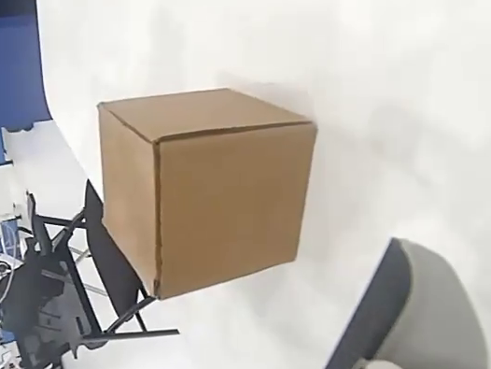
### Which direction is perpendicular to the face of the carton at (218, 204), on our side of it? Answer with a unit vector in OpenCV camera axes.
(0.56, 0.32, -0.77)

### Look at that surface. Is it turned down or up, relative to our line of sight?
Down

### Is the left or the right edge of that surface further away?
Right

